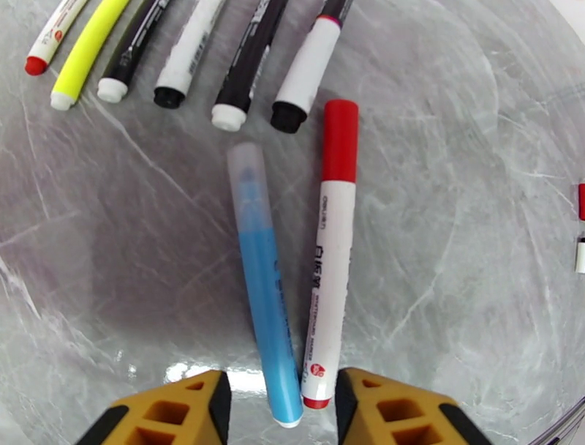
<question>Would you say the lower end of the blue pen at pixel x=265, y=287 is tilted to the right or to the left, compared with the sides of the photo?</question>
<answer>To the right</answer>
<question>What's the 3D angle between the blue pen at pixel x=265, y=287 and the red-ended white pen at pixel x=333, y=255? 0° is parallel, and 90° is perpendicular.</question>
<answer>13°</answer>
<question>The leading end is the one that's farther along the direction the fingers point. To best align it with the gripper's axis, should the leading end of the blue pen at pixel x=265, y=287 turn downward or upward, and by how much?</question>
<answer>Turn it downward by 64°</answer>
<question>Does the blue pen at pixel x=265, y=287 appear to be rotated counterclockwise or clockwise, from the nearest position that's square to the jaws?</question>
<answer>Counterclockwise</answer>
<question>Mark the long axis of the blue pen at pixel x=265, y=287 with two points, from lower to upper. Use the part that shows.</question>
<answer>x=291, y=427 and x=243, y=143</answer>
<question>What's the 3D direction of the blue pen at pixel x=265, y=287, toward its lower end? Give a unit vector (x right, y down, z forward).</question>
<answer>x=0.15, y=0.99, z=0.00</answer>
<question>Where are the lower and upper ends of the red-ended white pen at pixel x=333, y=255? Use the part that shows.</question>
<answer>x=314, y=408 and x=342, y=99</answer>
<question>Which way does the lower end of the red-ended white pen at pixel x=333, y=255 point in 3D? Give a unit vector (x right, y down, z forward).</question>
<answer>x=-0.08, y=1.00, z=-0.04</answer>
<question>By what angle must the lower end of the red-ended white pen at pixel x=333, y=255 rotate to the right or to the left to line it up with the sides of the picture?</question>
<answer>Turn it to the right by 5°</answer>
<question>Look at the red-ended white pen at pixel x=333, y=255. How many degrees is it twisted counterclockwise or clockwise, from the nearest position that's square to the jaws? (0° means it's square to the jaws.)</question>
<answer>Clockwise by 5°</answer>
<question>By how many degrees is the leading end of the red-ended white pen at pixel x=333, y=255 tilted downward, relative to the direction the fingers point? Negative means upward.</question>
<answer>-62</answer>
